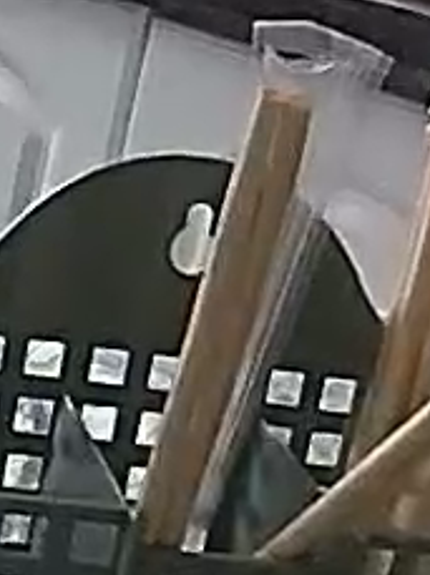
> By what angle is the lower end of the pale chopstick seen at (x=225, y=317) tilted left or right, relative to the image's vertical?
Left by 17°
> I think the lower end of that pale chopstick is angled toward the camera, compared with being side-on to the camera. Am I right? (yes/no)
No
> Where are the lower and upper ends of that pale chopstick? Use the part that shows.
(x=154, y=545) and (x=292, y=88)
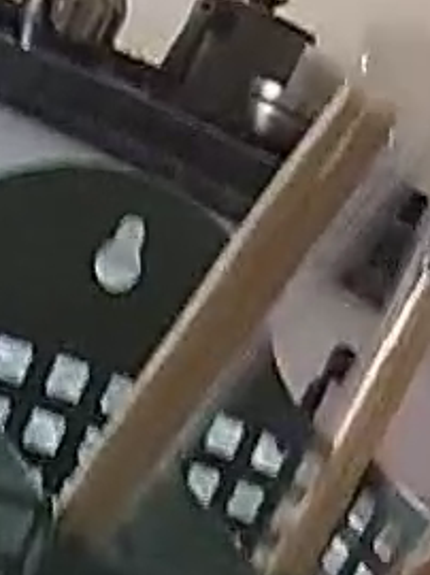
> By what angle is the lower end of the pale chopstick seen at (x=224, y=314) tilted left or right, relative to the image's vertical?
Left by 34°
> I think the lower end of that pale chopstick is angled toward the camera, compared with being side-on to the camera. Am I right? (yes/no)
No
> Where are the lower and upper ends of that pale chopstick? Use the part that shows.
(x=75, y=538) and (x=372, y=95)
